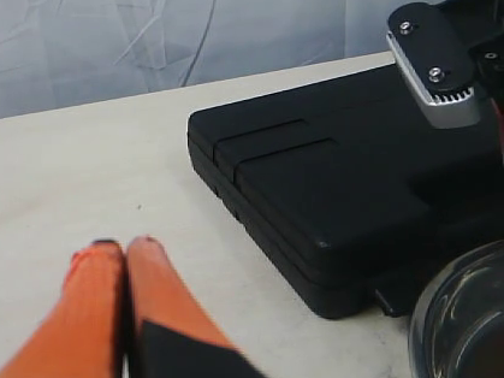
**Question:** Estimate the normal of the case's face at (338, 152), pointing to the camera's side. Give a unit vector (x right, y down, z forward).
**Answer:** (-0.01, -0.83, -0.56)

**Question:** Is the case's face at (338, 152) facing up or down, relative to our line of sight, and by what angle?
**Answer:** Up by 60°

